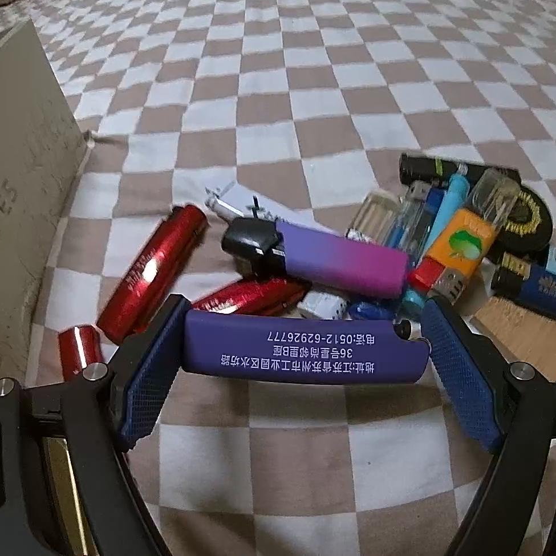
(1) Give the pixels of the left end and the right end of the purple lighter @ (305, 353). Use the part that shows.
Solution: (182, 340) and (430, 353)
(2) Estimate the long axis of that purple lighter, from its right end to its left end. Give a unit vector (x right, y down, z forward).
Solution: x=-0.99, y=-0.06, z=0.11
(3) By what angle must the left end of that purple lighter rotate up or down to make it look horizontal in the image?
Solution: Turn it 3° down
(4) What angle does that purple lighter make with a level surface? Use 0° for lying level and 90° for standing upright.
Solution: 2°
